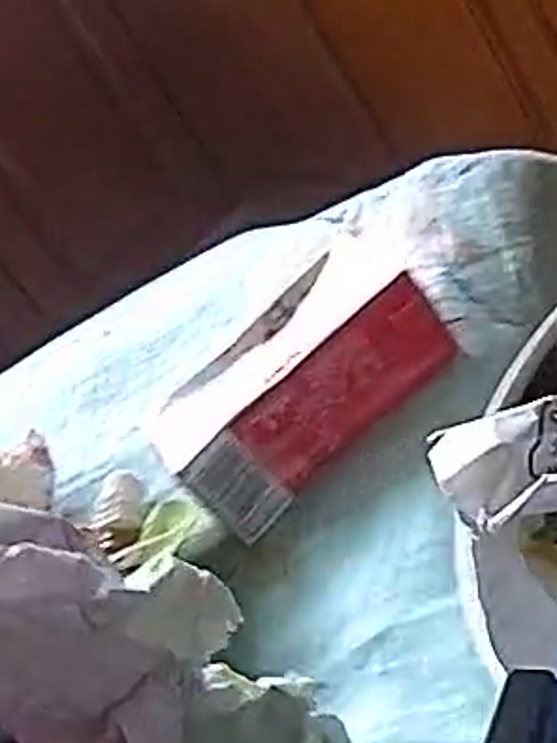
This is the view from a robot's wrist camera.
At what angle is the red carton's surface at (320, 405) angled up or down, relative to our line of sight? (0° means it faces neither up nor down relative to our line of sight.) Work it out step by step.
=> Normal (right, down, forward): [0.23, 0.20, -0.95]
Result: 14° down.
